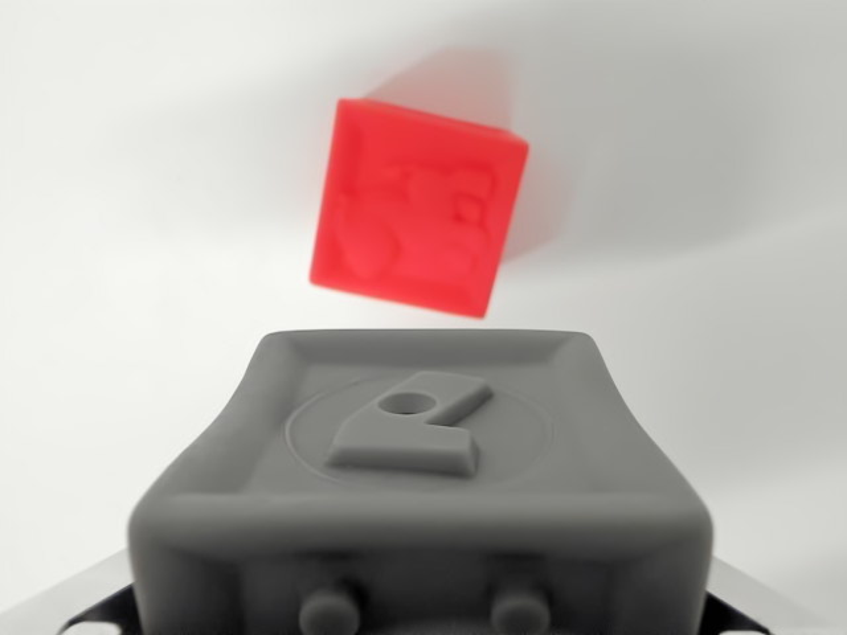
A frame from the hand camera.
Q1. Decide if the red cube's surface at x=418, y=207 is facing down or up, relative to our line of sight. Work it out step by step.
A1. Normal (right, down, forward): [-0.01, 0.32, -0.95]
Result: Down

